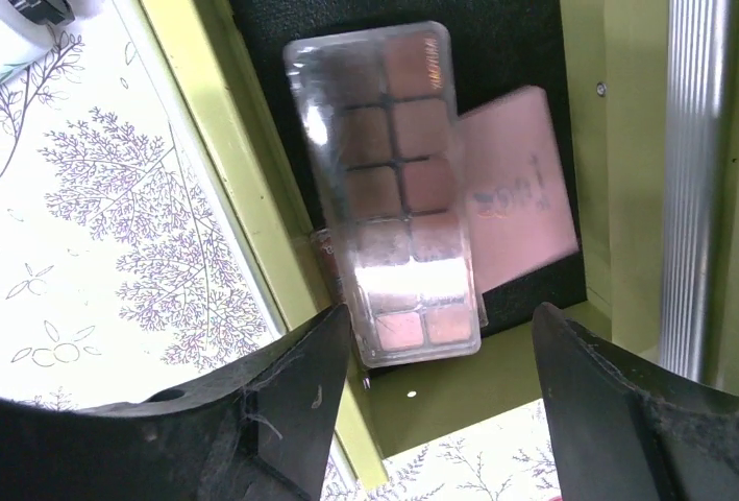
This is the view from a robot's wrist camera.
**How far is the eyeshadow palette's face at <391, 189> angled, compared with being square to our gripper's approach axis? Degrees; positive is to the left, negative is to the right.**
-8

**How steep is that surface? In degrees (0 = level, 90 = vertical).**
13°

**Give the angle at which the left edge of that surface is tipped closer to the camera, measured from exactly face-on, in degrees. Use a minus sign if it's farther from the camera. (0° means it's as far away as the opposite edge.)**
0

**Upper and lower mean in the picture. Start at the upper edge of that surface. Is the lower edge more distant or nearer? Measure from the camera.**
More distant

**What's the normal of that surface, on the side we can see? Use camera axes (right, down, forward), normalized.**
[-0.04, 0.34, -0.94]

